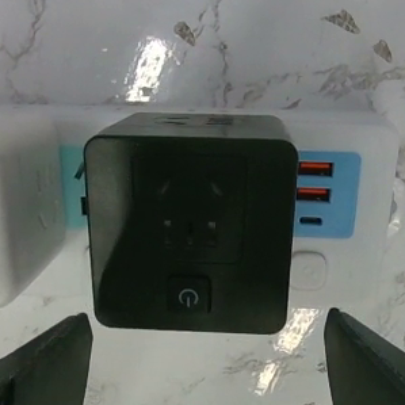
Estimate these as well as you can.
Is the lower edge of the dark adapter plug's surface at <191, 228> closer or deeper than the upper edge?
deeper
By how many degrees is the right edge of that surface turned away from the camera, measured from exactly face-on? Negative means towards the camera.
-7
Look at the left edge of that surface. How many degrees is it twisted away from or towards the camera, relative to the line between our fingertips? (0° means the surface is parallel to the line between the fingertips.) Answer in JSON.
{"direction": "away", "degrees": 4}
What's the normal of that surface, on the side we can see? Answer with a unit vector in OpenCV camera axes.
[-0.09, 0.26, -0.96]
